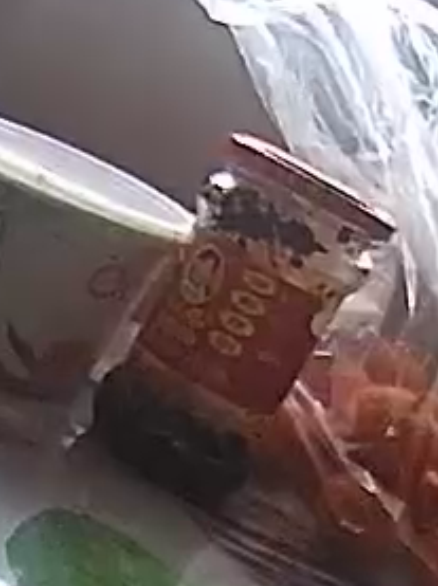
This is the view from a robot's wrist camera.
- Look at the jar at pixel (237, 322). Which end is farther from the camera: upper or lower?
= the lower end
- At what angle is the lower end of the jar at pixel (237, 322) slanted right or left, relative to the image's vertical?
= 29° left
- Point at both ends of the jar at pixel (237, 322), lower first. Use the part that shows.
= (150, 476) and (322, 171)
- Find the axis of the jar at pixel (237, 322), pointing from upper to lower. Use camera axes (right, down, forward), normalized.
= [-0.48, 0.86, 0.16]
